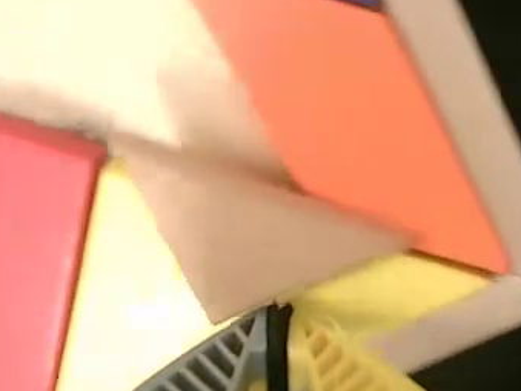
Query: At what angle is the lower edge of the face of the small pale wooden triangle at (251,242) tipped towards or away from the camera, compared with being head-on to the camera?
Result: 22 degrees away from the camera.
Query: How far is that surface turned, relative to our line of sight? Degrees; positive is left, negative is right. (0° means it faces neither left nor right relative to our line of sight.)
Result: 7
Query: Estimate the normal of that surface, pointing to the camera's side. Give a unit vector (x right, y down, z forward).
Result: x=-0.10, y=0.31, z=-0.95
